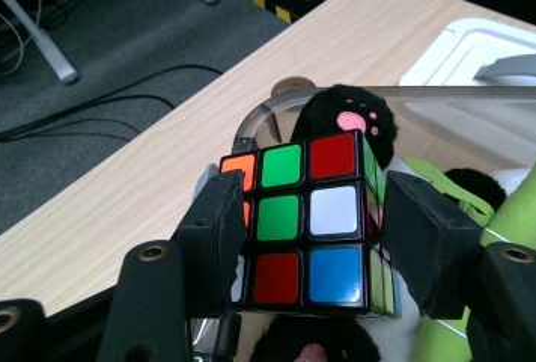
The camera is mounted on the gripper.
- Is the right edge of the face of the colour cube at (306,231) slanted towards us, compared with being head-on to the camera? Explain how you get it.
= Normal (right, down, forward): (-0.46, -0.42, -0.78)
Result: Yes
